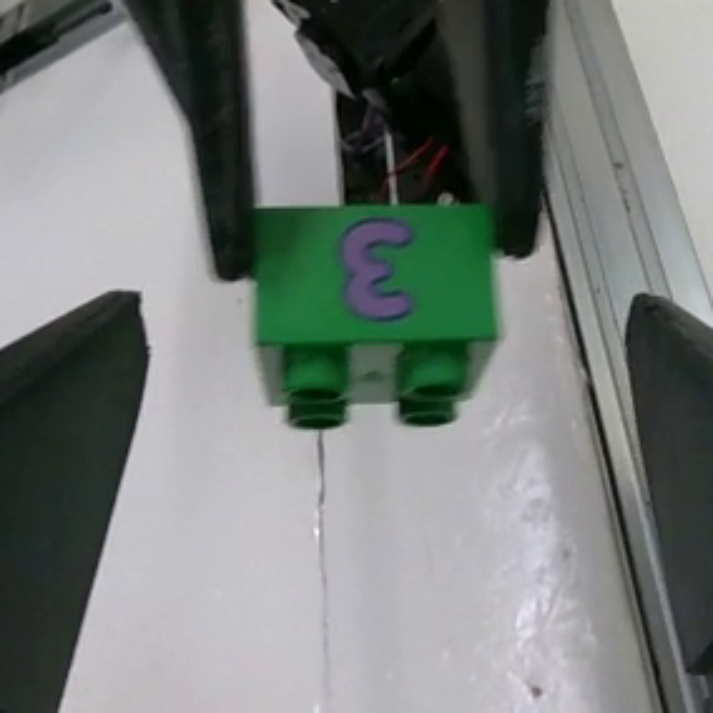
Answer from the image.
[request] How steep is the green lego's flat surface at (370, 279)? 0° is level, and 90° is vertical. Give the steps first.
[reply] Normal (right, down, forward): x=0.01, y=-0.21, z=-0.98
Up: x=-0.54, y=-0.44, z=-0.72
Result: 37 deg.
